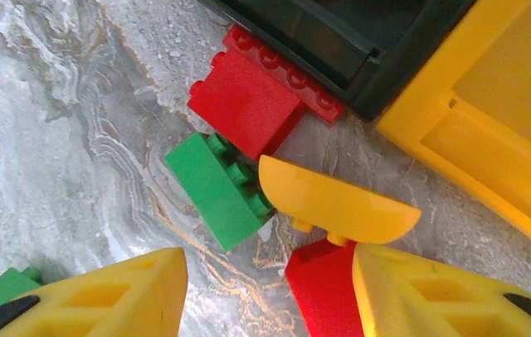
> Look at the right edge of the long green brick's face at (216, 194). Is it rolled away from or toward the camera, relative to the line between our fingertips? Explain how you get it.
Normal (right, down, forward): (-0.19, 0.01, -0.98)
Line between the fingertips: (1.00, -0.02, -0.01)
Result: Toward the camera
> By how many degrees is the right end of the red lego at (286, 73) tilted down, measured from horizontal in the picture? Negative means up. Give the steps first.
Ends: right (339, 116); left (231, 29)
Result: 39
